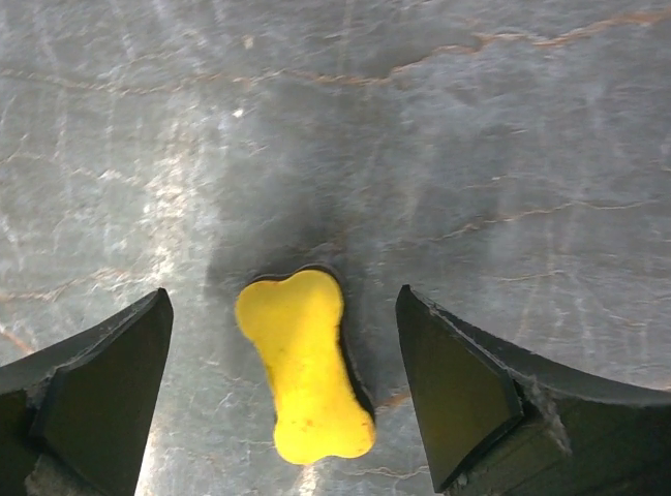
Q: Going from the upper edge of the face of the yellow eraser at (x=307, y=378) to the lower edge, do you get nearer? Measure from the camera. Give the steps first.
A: Normal (right, down, forward): (-0.04, 0.22, -0.98)
Result: Nope.
